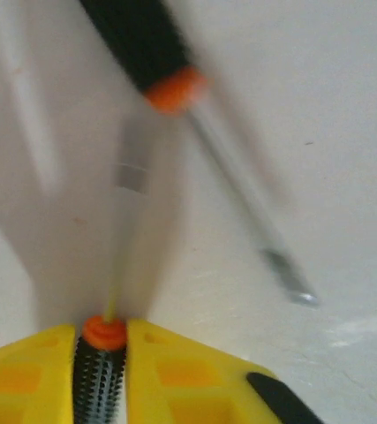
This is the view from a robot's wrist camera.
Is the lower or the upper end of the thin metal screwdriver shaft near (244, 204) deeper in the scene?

Lower

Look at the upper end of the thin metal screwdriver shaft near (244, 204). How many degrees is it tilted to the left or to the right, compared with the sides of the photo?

32° left

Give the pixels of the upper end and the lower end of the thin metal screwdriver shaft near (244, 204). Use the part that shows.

(187, 111) and (308, 307)

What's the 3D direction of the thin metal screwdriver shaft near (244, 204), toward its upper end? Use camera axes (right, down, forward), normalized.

[-0.51, -0.82, -0.24]

